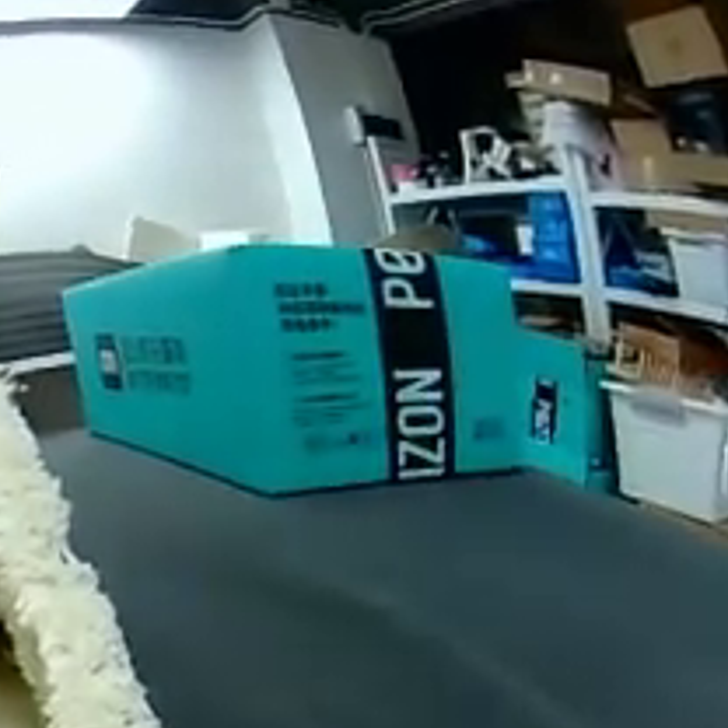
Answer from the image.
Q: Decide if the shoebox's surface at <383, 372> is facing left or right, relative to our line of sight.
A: right
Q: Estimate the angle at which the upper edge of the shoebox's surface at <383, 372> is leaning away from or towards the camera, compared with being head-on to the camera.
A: towards by 4 deg
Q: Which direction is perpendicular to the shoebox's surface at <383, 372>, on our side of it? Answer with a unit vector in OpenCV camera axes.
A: [0.60, 0.04, -0.80]
